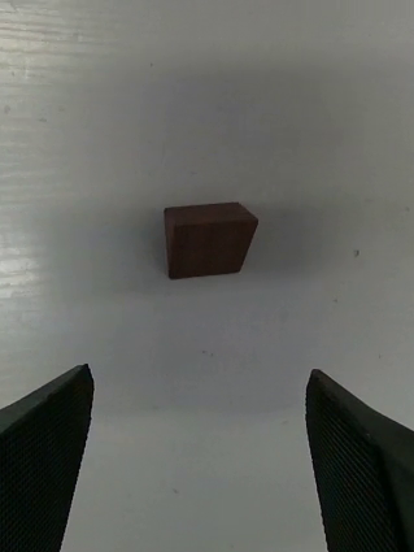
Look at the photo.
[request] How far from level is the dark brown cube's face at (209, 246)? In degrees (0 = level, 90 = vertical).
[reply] 41°
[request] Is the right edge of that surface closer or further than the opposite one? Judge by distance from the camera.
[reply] further
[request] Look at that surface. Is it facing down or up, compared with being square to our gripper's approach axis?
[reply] down
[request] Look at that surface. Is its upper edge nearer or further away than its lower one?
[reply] nearer
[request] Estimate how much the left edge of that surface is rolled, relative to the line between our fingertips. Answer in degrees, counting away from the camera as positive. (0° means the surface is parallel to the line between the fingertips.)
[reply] -11
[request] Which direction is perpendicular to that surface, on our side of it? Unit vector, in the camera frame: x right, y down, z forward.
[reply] x=0.17, y=0.86, z=-0.47
